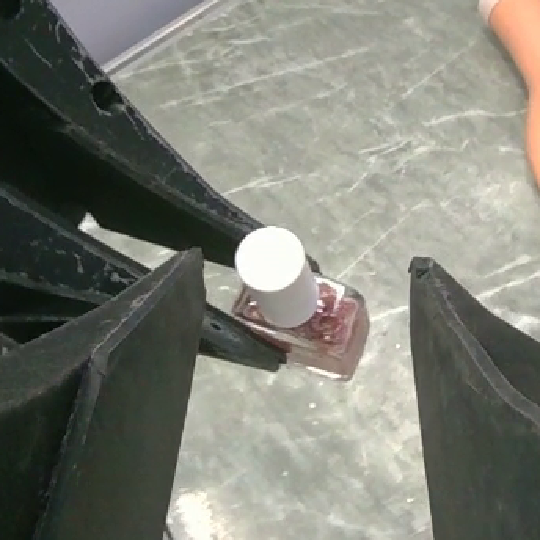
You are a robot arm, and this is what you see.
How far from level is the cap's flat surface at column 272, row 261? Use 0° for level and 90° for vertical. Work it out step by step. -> Normal (right, down, forward): [-0.15, -0.20, -0.97]
Up: [-0.28, -0.36, -0.89]
Result: 13 degrees
